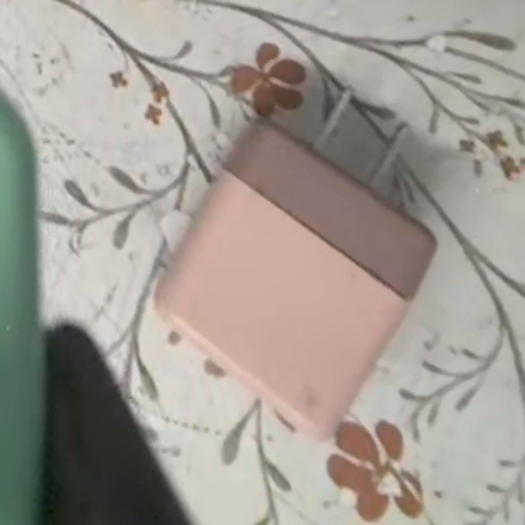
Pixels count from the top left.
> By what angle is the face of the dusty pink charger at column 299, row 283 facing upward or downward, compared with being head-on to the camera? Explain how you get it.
Normal (right, down, forward): [0.08, 0.10, -0.99]
Result: Down by 6 deg
